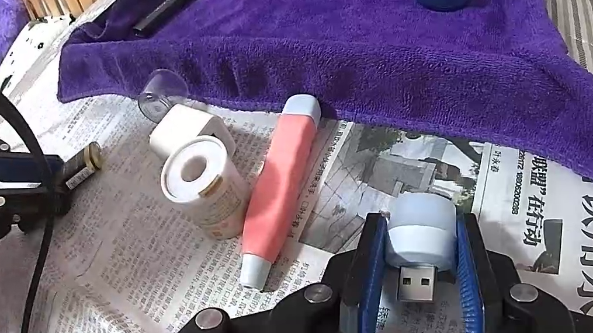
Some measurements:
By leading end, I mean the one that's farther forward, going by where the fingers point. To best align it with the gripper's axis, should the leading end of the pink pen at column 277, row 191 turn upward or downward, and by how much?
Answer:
turn it downward by 38 degrees
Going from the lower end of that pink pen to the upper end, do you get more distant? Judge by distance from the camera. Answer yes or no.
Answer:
yes
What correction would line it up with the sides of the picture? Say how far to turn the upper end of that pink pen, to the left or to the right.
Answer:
turn it to the left by 16 degrees
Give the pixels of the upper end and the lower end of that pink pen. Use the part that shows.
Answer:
column 308, row 94 and column 252, row 289
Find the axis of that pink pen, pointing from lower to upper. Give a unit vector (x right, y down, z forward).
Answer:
x=0.25, y=-0.84, z=0.47
